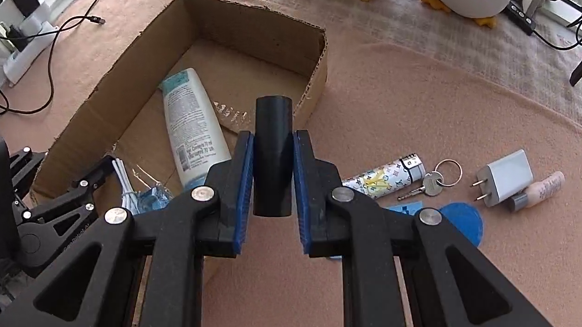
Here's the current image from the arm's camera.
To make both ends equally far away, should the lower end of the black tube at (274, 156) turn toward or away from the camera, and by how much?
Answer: Turn it 5° away from the camera.
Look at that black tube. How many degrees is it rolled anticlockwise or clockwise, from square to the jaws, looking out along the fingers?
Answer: 1° clockwise.
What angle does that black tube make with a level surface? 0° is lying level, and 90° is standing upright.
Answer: 14°.
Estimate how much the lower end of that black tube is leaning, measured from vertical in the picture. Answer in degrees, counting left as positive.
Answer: 1
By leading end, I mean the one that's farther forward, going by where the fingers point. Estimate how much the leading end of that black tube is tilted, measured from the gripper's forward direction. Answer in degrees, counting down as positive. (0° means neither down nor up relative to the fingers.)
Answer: -52
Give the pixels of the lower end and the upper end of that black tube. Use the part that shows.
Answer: (272, 217) and (275, 95)
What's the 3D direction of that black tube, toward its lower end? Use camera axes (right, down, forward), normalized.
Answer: (-0.01, 1.00, -0.06)
